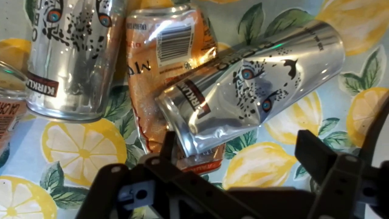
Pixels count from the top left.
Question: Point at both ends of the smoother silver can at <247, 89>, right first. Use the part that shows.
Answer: <340, 38> and <171, 130>

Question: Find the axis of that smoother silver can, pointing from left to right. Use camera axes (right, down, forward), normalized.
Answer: [0.87, -0.47, 0.10]

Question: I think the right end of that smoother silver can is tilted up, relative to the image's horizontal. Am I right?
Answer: Yes.

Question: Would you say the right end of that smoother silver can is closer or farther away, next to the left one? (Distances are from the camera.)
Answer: Farther away.

